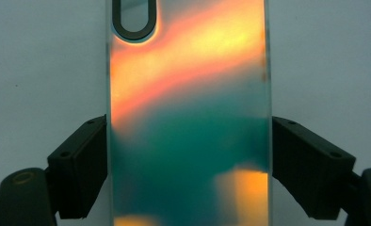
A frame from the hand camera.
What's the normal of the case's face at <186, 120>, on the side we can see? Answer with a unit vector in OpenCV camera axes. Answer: [0.08, 0.02, -1.00]
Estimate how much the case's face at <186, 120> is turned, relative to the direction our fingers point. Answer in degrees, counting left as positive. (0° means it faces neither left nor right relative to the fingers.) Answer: -1
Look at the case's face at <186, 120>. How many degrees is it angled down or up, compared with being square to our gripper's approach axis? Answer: Up by 16°.
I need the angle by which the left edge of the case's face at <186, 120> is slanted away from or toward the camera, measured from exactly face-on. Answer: Toward the camera by 5°.
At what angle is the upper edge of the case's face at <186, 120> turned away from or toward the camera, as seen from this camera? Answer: Toward the camera by 3°.
